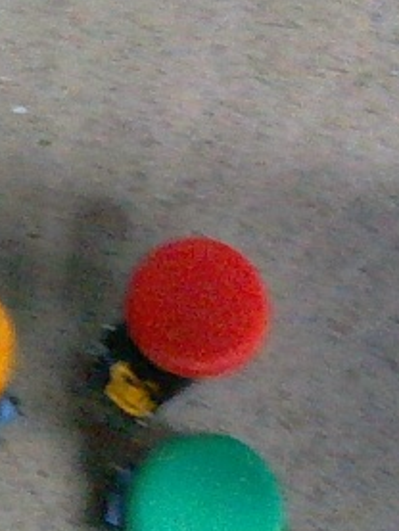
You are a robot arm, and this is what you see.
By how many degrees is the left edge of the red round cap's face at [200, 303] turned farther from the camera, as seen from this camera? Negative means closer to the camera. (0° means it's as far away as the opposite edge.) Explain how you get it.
Normal (right, down, forward): [0.23, -0.39, -0.89]
Result: -15
